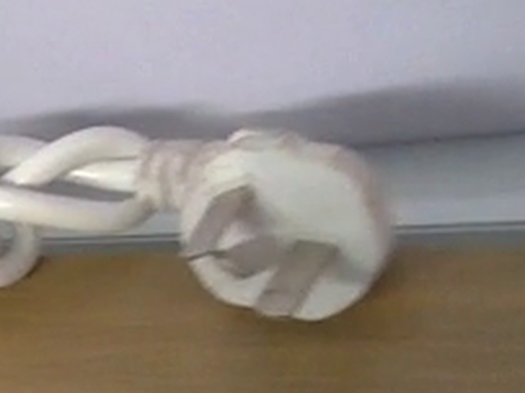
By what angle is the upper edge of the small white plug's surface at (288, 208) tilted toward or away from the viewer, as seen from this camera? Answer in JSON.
{"direction": "toward", "degrees": 20}
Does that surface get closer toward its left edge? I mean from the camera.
no
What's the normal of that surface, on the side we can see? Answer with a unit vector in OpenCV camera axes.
[-0.33, 0.32, -0.89]
